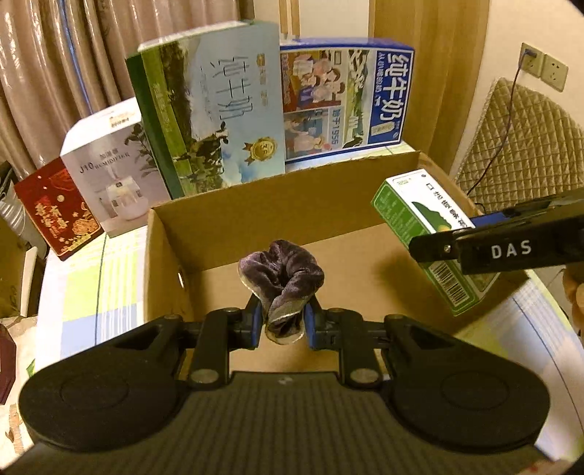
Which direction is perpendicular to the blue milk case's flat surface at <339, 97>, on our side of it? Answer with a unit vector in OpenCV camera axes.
[0.31, 0.71, -0.63]
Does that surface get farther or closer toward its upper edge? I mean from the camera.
Closer
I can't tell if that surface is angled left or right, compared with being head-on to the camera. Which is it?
Right
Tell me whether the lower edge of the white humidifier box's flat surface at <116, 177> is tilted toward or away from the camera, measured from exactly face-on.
Away from the camera
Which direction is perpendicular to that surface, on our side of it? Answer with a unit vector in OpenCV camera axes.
[0.42, 0.69, -0.58]
